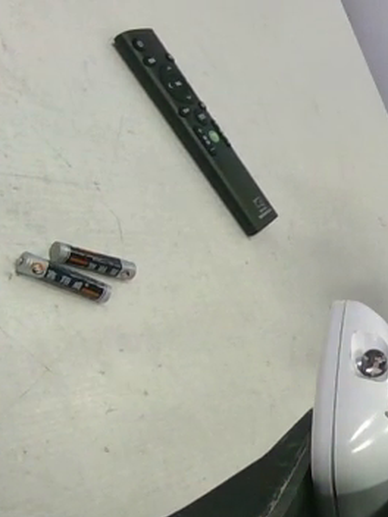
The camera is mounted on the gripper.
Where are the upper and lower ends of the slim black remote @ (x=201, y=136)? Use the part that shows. (x=127, y=29) and (x=264, y=228)
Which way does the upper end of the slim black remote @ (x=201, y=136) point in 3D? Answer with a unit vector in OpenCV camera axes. x=-0.58, y=-0.81, z=-0.07
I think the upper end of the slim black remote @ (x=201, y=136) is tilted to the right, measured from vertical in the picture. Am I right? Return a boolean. false
